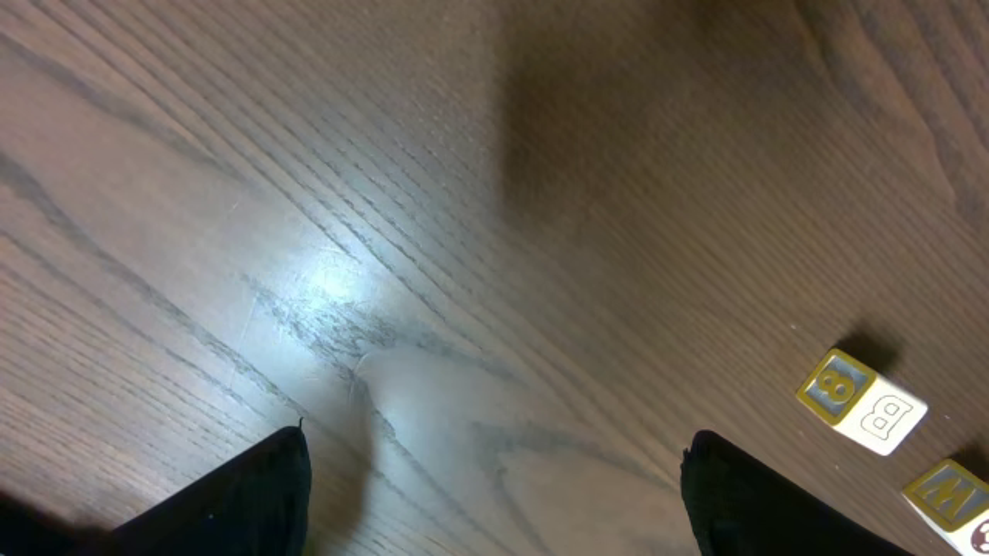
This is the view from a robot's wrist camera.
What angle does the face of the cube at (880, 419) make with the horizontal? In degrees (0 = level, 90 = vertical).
2°
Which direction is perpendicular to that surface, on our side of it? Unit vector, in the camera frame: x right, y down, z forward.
x=0.00, y=0.25, z=-0.97
